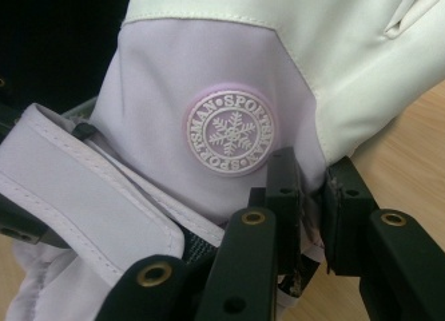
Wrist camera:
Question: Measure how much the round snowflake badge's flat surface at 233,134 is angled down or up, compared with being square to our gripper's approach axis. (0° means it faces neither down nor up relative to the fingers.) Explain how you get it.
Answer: Normal (right, down, forward): x=-0.04, y=0.43, z=-0.90
Fingers: x=0.17, y=-0.30, z=0.94
Result: Down by 8 degrees

